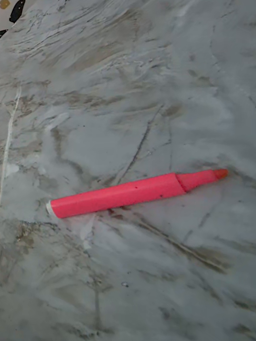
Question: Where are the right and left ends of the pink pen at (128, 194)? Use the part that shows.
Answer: (229, 173) and (48, 210)

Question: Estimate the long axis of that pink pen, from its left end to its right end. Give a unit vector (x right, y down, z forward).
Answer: x=0.92, y=-0.34, z=-0.18

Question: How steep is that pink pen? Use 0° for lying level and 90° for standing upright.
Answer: 1 degree

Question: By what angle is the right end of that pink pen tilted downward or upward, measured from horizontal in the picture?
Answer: 12 degrees upward

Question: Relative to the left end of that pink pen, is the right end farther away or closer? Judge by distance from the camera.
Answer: closer

